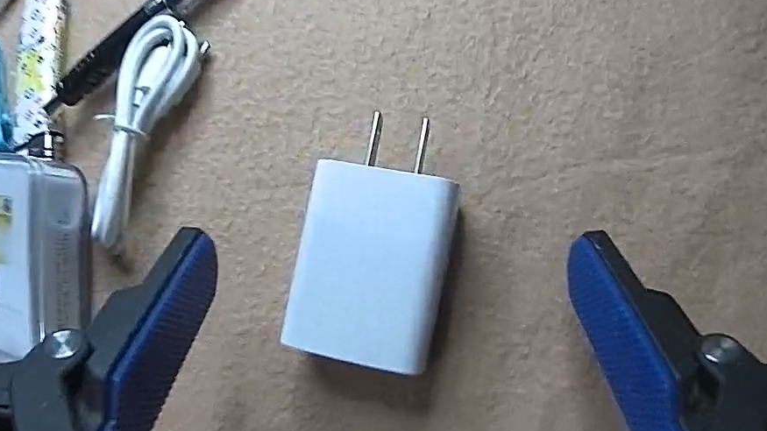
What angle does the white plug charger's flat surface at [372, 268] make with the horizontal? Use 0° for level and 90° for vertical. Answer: 1 degree
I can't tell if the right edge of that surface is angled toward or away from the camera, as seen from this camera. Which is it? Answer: Toward
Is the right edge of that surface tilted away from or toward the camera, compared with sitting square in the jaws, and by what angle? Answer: Toward by 9 degrees
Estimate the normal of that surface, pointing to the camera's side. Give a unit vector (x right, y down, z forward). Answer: x=-0.16, y=-0.14, z=-0.98
